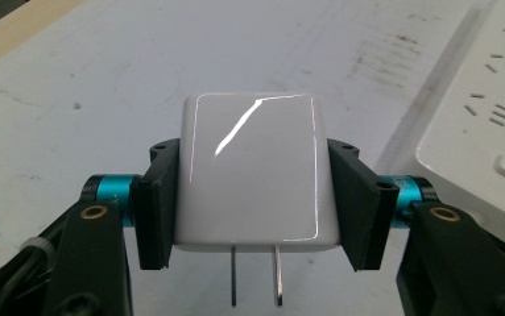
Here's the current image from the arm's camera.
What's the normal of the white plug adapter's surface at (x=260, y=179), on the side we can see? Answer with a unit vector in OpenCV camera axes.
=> [0.07, -0.32, -0.95]
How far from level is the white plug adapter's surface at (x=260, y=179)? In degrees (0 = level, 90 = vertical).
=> 9°
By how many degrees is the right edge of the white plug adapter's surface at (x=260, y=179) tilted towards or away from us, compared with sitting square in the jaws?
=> towards us by 1°
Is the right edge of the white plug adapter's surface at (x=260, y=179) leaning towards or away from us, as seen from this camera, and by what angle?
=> away from us by 6°
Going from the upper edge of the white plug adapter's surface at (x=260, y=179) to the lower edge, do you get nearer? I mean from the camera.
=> yes
